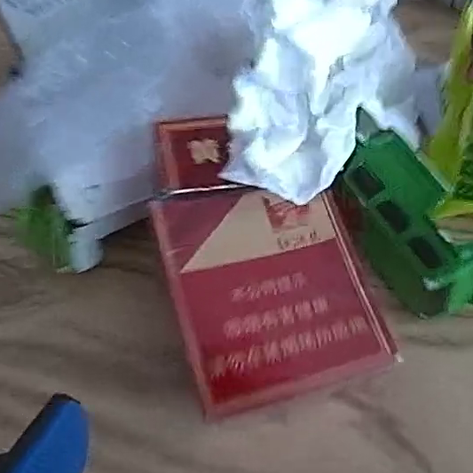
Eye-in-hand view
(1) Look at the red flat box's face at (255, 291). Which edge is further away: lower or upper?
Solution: the upper edge
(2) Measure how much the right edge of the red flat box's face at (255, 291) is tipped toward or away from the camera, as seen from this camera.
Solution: away from the camera by 2°
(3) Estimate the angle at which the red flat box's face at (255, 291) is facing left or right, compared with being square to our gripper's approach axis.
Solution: right by 9°
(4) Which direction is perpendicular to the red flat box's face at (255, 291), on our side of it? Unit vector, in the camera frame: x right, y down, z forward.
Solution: [0.01, -0.31, -0.95]
